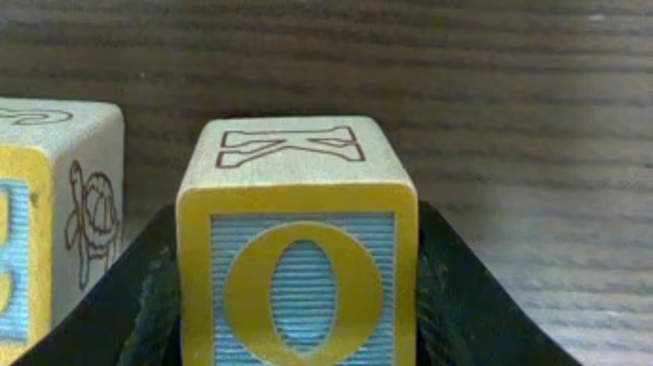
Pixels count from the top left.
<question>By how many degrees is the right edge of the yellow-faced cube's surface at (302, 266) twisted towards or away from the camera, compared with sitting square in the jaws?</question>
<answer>Away by 2°</answer>
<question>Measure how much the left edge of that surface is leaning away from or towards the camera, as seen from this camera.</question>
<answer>Towards by 4°</answer>
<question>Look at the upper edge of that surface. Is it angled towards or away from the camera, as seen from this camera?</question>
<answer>Towards</answer>
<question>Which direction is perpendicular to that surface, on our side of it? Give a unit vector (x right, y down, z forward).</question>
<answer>[0.10, 0.34, -0.94]</answer>
